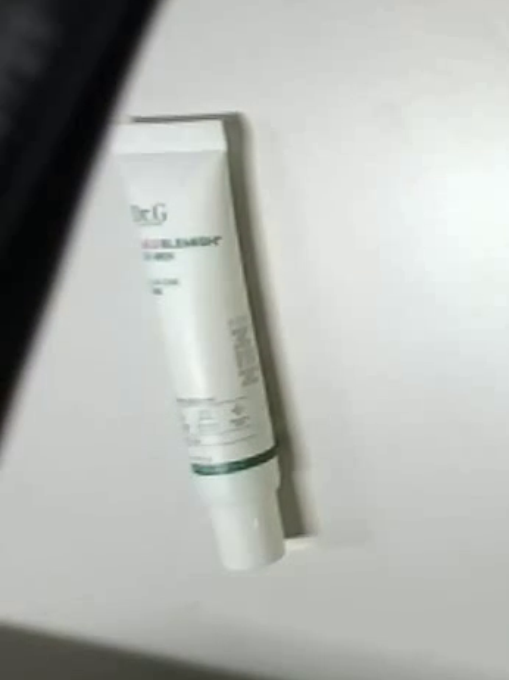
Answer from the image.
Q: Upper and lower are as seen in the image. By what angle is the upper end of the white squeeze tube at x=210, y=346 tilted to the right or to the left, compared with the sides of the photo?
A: 12° left
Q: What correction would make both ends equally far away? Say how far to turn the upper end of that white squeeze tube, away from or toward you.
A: Turn it 11° away from me
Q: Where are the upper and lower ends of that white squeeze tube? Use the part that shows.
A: x=160, y=120 and x=259, y=567
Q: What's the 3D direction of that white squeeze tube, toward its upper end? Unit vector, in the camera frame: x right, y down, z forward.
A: (-0.18, -0.97, -0.19)
